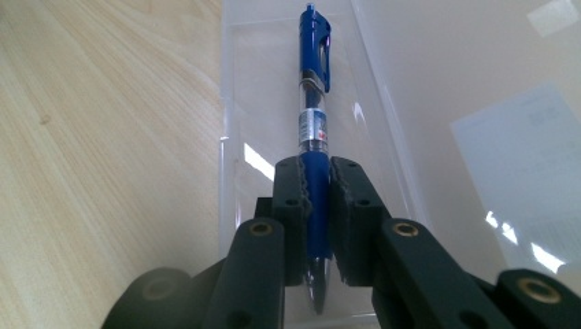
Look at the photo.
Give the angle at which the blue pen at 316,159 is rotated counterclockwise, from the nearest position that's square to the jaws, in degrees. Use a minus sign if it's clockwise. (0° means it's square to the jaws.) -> 0
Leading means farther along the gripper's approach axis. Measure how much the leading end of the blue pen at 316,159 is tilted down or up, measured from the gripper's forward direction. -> 48 degrees up.
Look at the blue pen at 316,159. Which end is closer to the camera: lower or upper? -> The lower end.
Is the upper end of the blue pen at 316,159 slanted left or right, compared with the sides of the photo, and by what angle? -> 2 degrees left.
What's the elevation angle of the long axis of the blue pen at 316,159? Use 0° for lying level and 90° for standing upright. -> 3 degrees.
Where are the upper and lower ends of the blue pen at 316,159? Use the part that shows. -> 310,4 and 320,313
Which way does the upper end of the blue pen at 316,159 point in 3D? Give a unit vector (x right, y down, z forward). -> (0.01, -0.91, 0.41)
